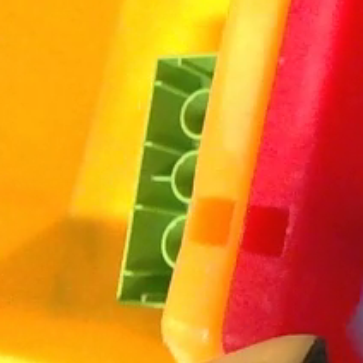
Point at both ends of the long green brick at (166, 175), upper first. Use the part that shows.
(188, 50) and (143, 306)
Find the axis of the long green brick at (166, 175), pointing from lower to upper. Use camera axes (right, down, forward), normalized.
[0.14, -0.99, 0.09]
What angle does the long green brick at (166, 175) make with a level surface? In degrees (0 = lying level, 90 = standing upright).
0°
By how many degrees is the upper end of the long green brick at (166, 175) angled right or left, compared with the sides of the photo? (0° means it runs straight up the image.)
Right by 10°
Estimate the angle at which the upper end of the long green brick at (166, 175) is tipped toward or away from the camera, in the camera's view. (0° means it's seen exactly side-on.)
Away by 6°
